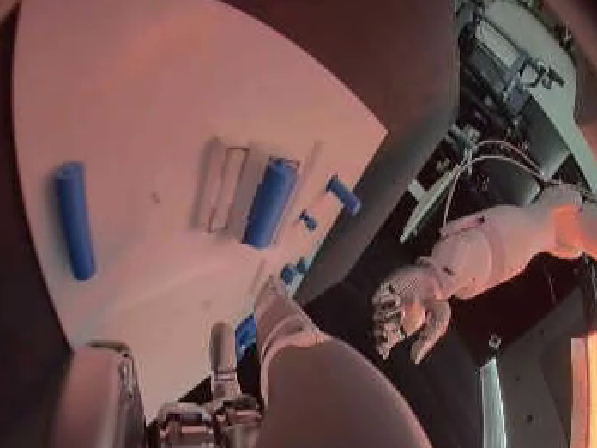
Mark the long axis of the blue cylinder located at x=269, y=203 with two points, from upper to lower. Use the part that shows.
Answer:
x=286, y=160 and x=253, y=246
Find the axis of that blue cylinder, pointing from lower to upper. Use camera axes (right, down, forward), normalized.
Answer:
x=0.45, y=-0.78, z=-0.43
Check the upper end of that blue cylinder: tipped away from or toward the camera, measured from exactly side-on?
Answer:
Toward the camera.
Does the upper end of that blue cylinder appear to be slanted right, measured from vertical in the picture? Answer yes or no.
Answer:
Yes.
